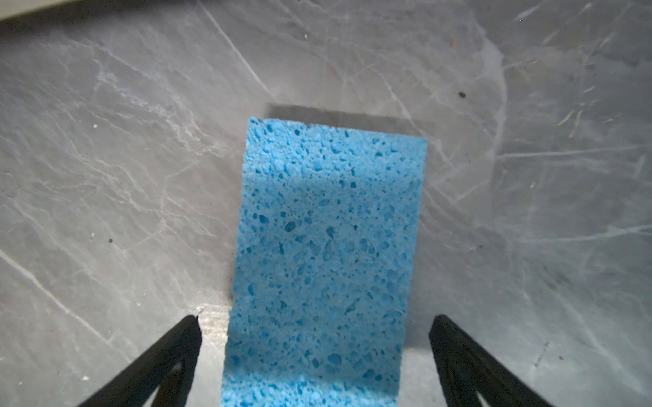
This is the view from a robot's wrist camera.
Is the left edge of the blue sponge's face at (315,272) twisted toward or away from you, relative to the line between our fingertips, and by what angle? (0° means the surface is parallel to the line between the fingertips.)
away by 2°
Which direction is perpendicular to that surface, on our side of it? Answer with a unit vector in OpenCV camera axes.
(0.01, 0.03, -1.00)
